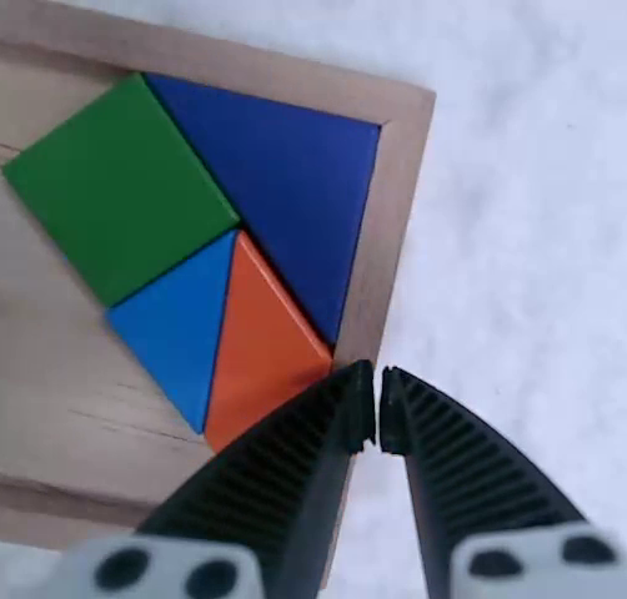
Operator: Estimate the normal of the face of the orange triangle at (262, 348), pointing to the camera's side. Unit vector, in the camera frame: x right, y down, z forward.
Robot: x=-0.11, y=0.19, z=-0.98
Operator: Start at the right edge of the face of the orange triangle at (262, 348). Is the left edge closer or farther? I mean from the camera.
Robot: farther
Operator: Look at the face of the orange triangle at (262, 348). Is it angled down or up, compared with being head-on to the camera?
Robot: down
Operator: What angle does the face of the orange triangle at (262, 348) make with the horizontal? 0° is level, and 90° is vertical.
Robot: 1 deg
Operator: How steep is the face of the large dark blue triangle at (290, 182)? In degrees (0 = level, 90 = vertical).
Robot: 1 deg
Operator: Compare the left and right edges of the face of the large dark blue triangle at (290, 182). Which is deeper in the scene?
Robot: the left edge
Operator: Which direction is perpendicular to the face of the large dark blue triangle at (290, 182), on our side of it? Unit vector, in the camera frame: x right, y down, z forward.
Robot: x=-0.12, y=0.17, z=-0.98
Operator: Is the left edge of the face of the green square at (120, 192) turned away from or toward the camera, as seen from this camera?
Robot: away from the camera
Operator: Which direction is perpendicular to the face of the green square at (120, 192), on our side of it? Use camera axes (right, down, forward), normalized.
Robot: x=-0.16, y=0.17, z=-0.97
